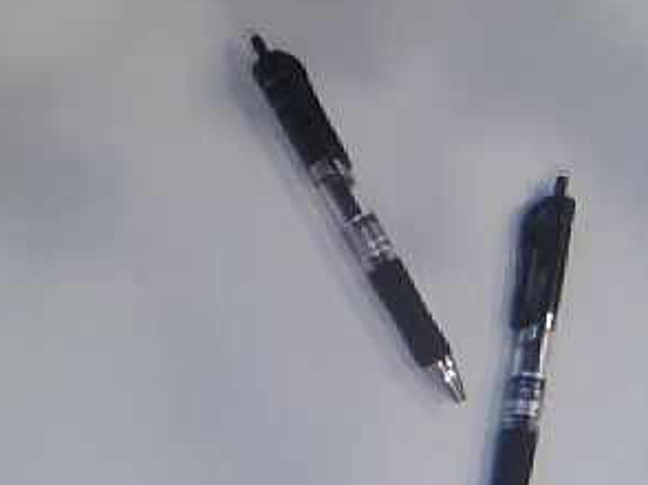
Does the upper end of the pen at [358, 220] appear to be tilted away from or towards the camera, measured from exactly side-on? Away.
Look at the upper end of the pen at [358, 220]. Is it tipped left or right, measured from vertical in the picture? Left.
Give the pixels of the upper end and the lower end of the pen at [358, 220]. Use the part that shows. [258, 34] and [457, 403]
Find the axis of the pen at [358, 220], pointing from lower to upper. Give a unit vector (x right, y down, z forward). (-0.48, -0.87, 0.13)
